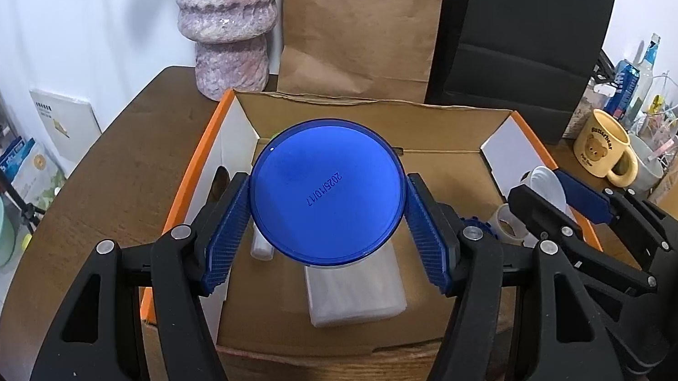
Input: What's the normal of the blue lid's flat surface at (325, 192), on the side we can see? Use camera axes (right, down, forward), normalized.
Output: (0.05, -0.29, -0.96)
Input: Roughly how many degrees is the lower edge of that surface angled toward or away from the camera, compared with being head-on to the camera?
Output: toward by 16 degrees
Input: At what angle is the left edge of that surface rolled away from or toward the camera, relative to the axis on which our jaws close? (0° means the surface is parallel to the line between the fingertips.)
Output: 0 degrees
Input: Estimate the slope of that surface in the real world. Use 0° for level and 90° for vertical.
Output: 22 degrees
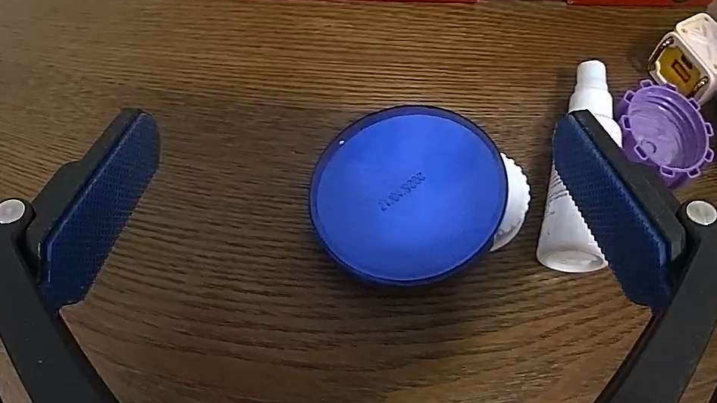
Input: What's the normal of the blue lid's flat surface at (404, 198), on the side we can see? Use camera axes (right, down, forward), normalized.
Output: (-0.14, -0.31, -0.94)
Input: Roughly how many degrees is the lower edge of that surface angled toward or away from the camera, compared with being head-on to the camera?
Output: toward by 19 degrees
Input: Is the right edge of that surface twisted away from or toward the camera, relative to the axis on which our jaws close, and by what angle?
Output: toward by 9 degrees
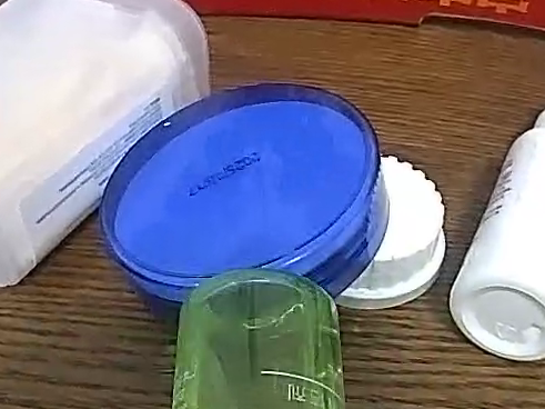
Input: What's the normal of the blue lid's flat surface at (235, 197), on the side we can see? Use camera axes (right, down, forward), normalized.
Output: (-0.21, -0.66, -0.72)
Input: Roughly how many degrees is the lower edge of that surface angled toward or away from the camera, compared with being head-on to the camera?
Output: toward by 43 degrees
